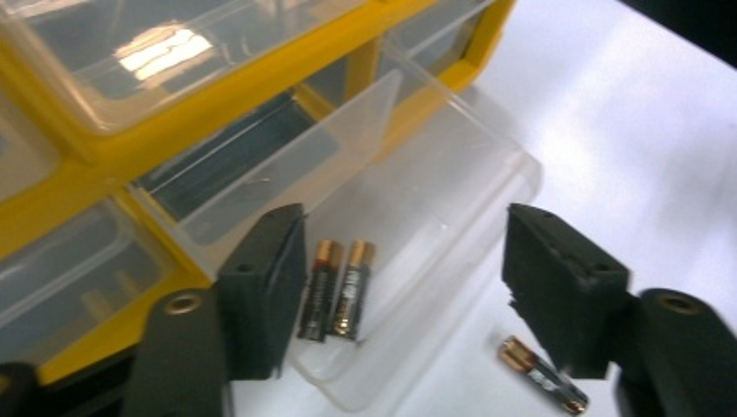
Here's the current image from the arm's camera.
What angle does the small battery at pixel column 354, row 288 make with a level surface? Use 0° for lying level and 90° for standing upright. 1 degree
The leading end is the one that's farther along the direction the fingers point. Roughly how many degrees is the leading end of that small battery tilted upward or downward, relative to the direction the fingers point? upward by 45 degrees
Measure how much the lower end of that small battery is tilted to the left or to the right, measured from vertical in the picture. to the left by 14 degrees
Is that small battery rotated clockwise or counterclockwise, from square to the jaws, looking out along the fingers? clockwise
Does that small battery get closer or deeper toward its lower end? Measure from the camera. closer
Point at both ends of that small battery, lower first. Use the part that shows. column 342, row 337 and column 365, row 241
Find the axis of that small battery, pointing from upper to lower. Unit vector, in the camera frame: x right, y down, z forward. x=-0.22, y=0.87, z=-0.45
